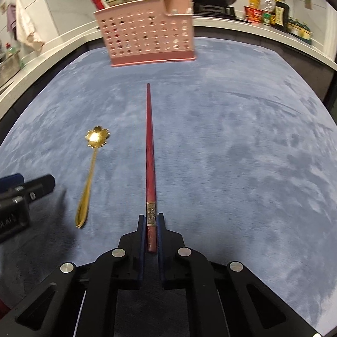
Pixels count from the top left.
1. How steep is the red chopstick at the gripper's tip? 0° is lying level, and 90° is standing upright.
2°
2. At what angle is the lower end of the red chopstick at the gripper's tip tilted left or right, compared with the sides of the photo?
right by 1°
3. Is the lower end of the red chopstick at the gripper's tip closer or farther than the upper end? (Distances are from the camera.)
closer
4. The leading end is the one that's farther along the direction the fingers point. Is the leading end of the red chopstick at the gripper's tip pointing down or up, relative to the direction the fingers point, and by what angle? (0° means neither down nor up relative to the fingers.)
up by 44°
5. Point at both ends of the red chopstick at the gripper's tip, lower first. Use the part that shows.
(152, 253) and (148, 83)
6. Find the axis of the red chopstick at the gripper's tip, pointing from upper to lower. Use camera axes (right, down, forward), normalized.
(0.08, 0.82, -0.56)
